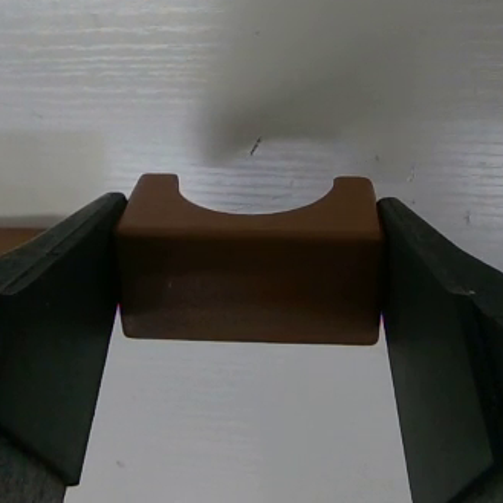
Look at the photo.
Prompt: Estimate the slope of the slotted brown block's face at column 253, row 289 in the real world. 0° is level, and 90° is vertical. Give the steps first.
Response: Normal (right, down, forward): (-0.09, 0.51, -0.85)
Up: (-0.16, 0.57, -0.81)
Result: 6 deg

